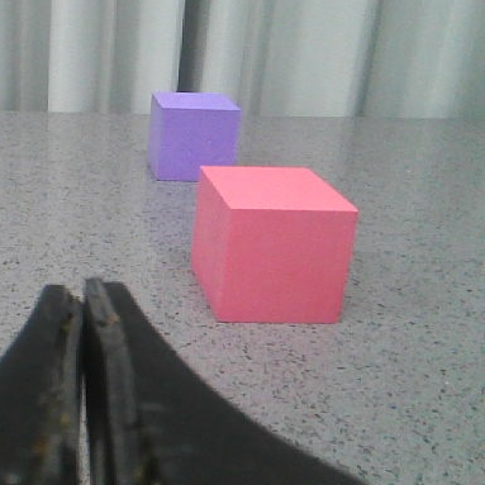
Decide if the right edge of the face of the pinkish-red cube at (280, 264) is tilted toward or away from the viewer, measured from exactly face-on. Away
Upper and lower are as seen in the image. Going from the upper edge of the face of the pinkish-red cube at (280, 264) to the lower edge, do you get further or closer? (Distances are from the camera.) Further
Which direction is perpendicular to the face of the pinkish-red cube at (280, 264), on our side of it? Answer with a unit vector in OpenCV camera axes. (0.24, 0.44, -0.86)
